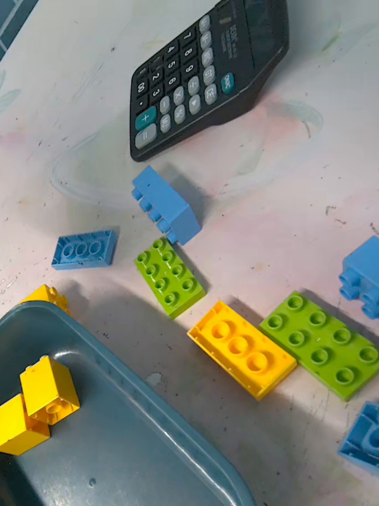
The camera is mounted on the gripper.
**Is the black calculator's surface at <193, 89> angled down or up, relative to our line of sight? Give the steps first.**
Normal (right, down, forward): x=-0.44, y=-0.46, z=-0.77
Result: up

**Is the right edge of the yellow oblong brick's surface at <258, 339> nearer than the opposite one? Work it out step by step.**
Normal (right, down, forward): x=-0.39, y=-0.47, z=-0.79
Result: yep

